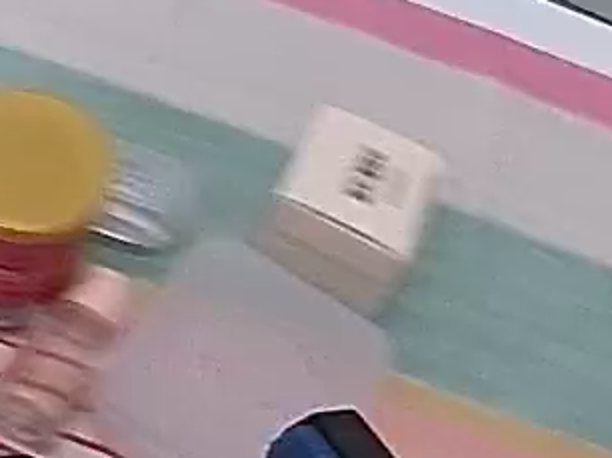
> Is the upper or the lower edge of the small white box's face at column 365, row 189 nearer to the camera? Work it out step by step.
Normal (right, down, forward): x=0.30, y=-0.57, z=-0.76
Result: lower
